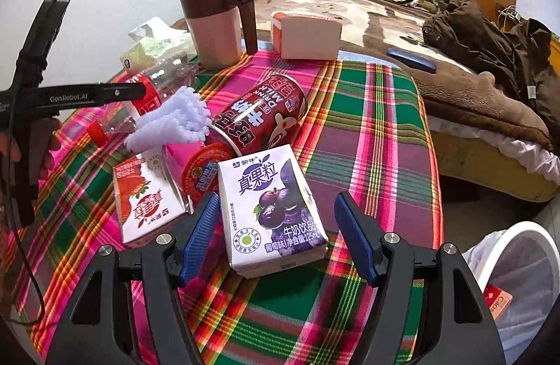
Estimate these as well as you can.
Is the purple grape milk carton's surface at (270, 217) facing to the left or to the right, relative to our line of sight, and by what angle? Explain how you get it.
Normal (right, down, forward): (-0.08, -0.54, -0.84)
Result: 7° left

